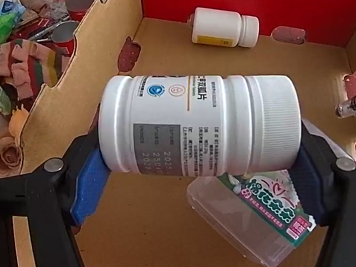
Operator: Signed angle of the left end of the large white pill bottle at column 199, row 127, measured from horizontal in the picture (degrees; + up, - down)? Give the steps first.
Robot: Ends: left column 98, row 127; right column 301, row 119
Result: -2
